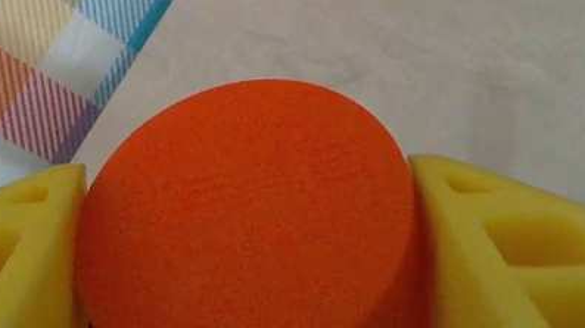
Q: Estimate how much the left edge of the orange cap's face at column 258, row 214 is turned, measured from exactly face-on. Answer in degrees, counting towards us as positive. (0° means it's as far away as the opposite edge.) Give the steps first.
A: Normal (right, down, forward): x=-0.07, y=-0.59, z=-0.80
Result: -8
